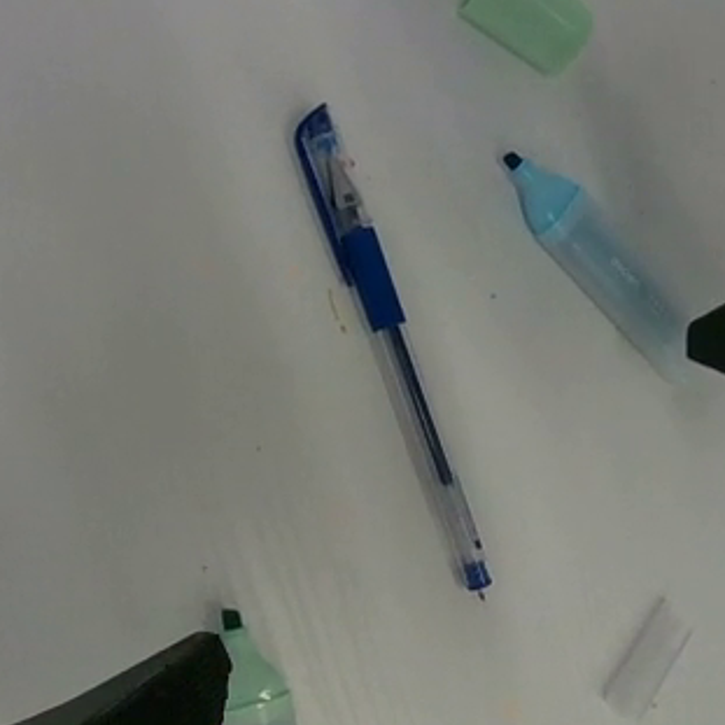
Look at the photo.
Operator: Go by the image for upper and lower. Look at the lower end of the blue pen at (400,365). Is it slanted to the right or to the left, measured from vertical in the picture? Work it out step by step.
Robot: Ends: lower (485,595); upper (307,111)
Result: to the right
